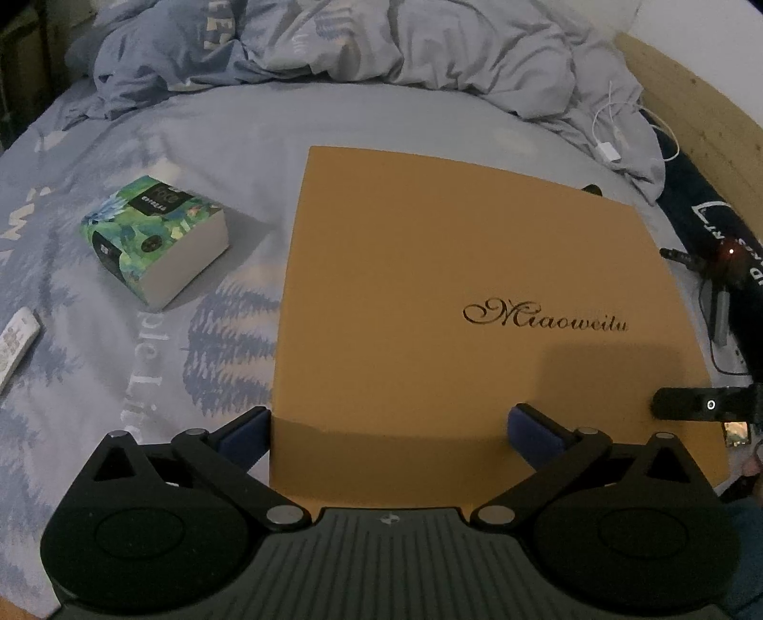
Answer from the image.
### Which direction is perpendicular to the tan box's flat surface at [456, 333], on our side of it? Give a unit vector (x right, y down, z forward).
[0.16, -0.50, -0.85]

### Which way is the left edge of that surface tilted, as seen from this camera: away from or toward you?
Toward me

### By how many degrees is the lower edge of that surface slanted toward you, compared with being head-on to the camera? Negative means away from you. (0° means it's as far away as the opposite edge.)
28

